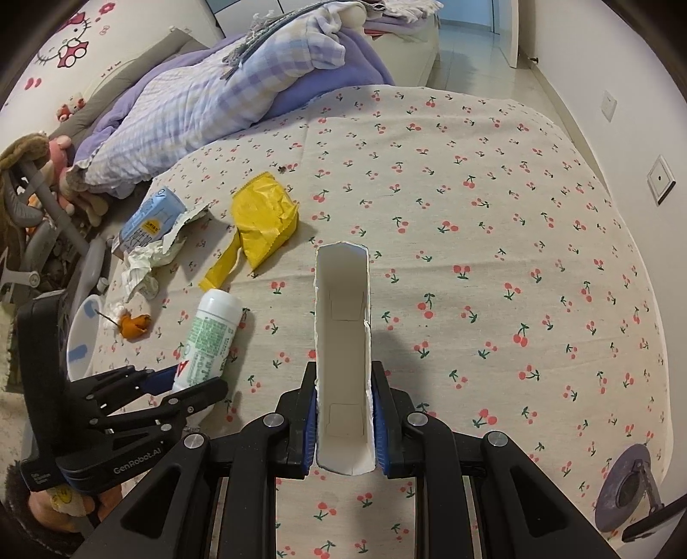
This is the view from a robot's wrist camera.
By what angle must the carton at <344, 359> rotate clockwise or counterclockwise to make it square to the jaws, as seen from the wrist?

turn it 1° CW

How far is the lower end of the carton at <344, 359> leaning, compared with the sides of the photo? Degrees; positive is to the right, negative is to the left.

0

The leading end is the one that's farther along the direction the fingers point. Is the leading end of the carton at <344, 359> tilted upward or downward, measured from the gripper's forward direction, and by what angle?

57° up

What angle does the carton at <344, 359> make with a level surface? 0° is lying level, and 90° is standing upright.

4°

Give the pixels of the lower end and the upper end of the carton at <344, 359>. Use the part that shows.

<345, 475> and <344, 242>

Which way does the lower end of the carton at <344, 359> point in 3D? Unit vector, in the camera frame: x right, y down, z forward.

x=0.01, y=0.92, z=-0.40

